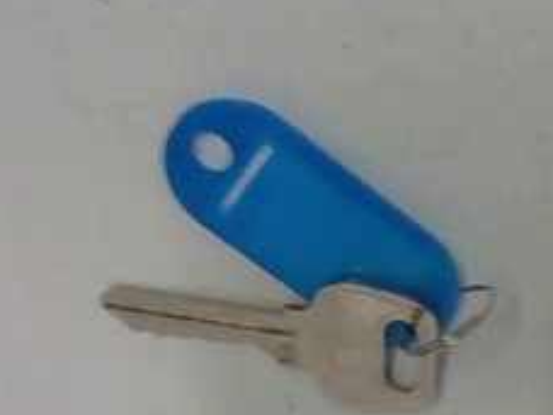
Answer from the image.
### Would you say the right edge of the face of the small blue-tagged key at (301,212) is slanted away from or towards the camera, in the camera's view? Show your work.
Normal (right, down, forward): x=-0.28, y=0.26, z=-0.92
Result: towards

